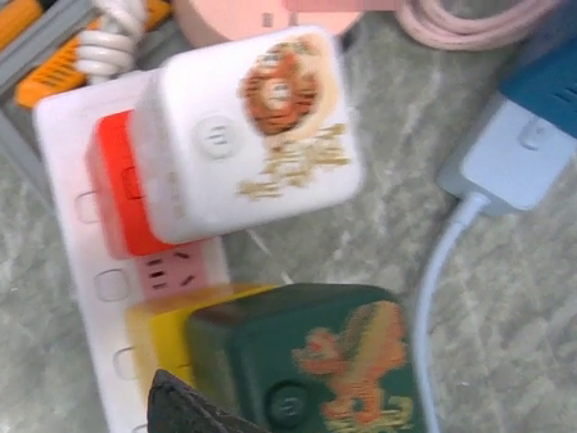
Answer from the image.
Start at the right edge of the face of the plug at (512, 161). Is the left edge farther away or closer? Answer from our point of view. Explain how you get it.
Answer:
Normal (right, down, forward): (0.30, -0.15, -0.94)
Result: closer
